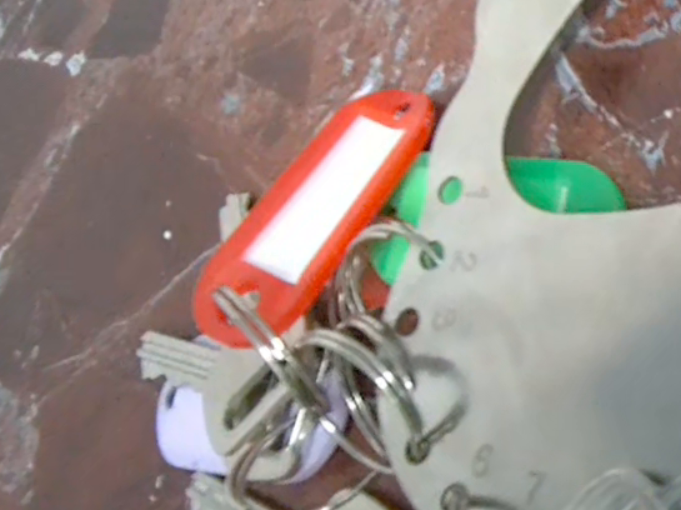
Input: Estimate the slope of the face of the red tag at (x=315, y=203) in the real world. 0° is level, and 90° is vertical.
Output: 16 degrees
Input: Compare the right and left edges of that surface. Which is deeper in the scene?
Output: The left edge
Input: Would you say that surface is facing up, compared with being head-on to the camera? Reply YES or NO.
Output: YES
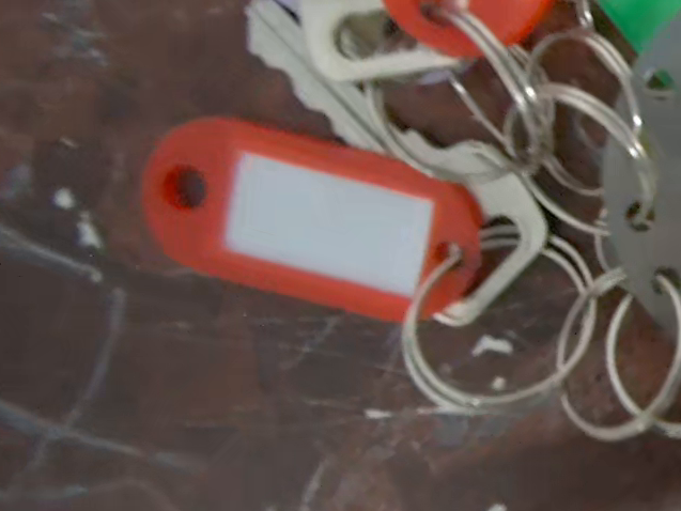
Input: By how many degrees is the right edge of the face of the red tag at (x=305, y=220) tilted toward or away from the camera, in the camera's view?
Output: Toward the camera by 31 degrees
